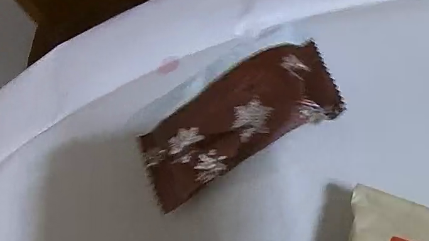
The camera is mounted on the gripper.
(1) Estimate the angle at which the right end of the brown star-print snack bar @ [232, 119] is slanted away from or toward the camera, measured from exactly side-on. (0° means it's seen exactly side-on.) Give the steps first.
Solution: Ends: right [326, 62]; left [144, 185]
Axis, left to right (right, down, forward): [0.83, -0.55, -0.11]
Result: 5 degrees toward
